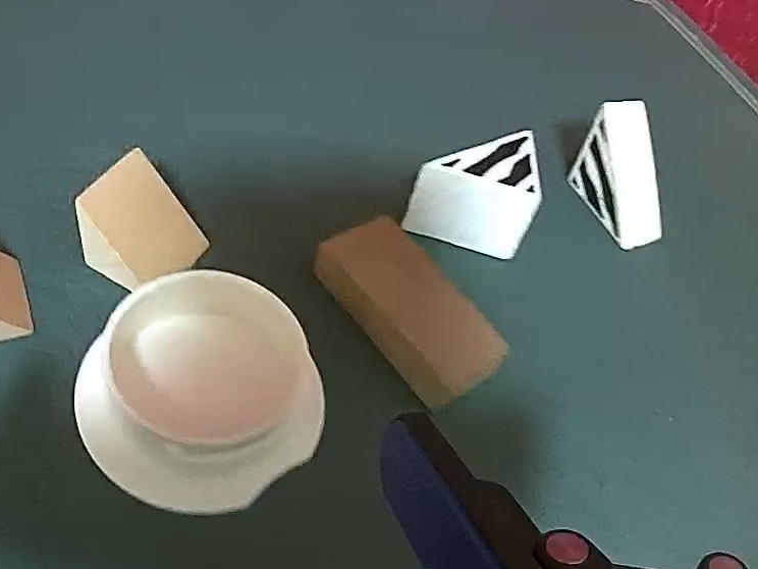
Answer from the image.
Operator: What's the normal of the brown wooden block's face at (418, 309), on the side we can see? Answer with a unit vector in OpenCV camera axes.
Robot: x=0.25, y=-0.61, z=-0.75
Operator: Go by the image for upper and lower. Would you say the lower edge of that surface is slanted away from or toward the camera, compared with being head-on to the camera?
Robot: Toward
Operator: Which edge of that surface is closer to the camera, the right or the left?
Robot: Left
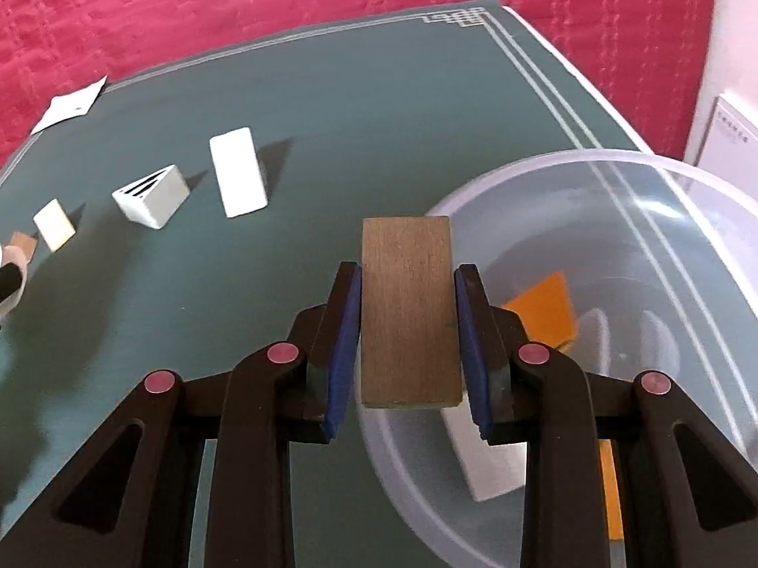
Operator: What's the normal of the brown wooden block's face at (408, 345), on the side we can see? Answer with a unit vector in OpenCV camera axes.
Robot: x=-0.14, y=-0.31, z=-0.94
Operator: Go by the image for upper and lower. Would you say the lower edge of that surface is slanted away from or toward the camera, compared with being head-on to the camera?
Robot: Toward
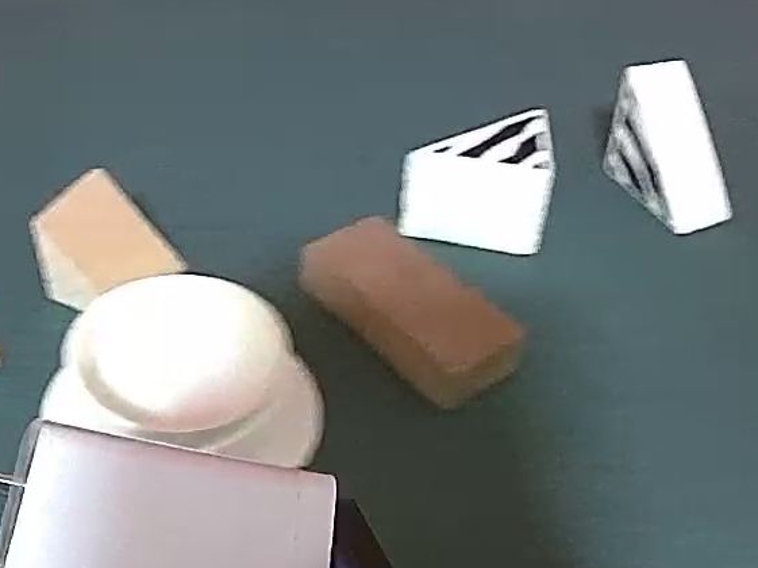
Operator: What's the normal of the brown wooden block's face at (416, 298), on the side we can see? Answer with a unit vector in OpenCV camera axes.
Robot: x=0.10, y=-0.74, z=-0.66
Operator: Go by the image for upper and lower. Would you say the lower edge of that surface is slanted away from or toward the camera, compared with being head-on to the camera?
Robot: Toward
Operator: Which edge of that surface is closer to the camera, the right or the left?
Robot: Left
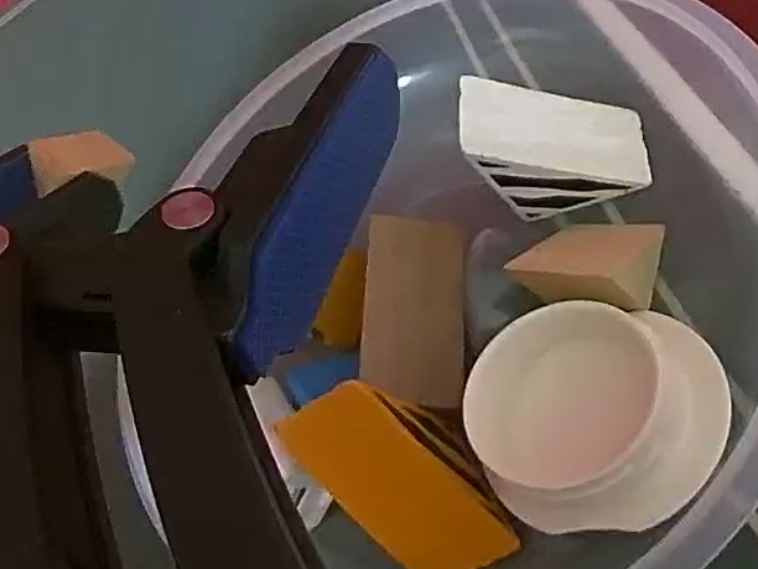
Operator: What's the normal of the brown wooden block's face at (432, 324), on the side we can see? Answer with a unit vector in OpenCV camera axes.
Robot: x=-0.01, y=-0.41, z=-0.91
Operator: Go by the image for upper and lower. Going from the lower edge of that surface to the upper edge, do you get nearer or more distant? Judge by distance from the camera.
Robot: More distant
